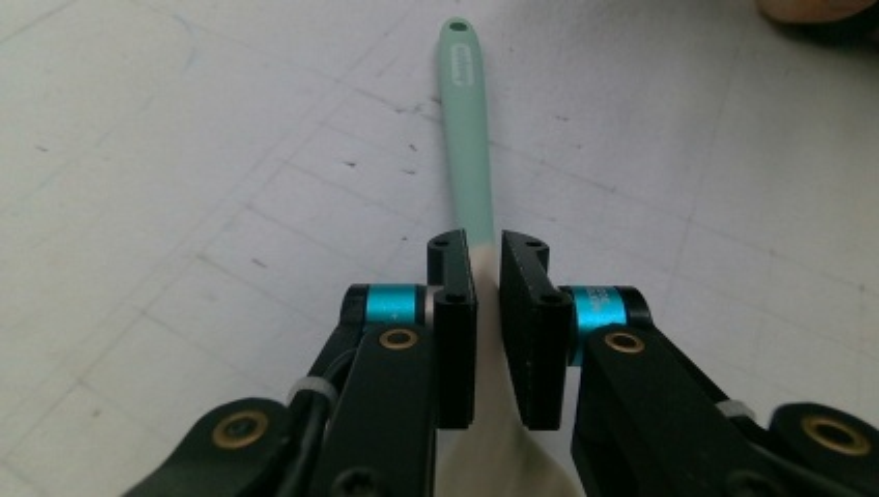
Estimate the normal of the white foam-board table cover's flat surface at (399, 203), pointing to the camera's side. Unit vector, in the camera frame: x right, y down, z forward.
x=0.02, y=-0.51, z=-0.86
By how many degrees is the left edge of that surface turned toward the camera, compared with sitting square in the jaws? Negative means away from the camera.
1
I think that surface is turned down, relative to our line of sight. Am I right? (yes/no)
no
